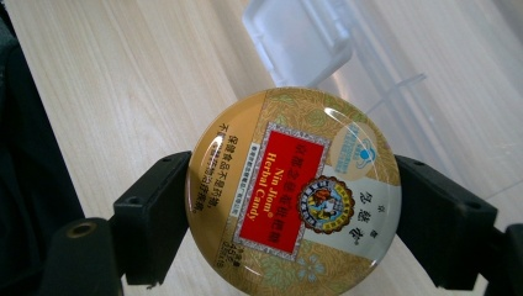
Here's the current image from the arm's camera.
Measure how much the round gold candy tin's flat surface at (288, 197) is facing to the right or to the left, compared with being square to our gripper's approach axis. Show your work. Normal (right, down, forward): (-0.04, -0.06, -1.00)
Fingers: (-0.01, -0.29, 0.96)
Result: Left by 3°.
